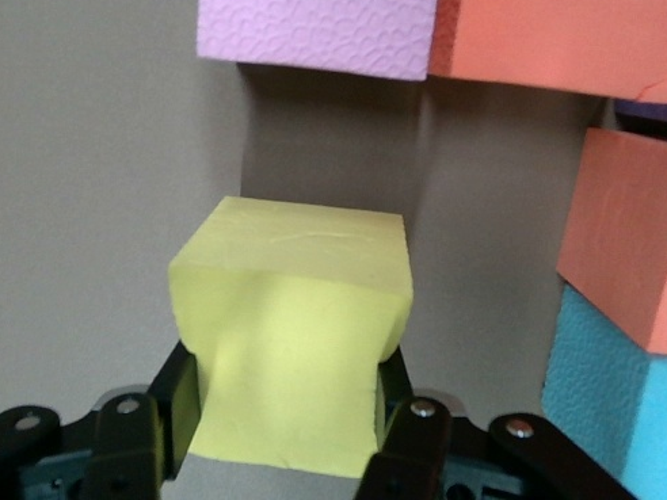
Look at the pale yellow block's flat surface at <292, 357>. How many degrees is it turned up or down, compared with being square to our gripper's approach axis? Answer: 10° down
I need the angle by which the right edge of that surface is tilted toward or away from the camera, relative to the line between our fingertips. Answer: 3° toward
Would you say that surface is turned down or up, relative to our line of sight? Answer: down
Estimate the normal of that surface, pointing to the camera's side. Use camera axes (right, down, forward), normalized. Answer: (-0.04, 0.38, -0.92)
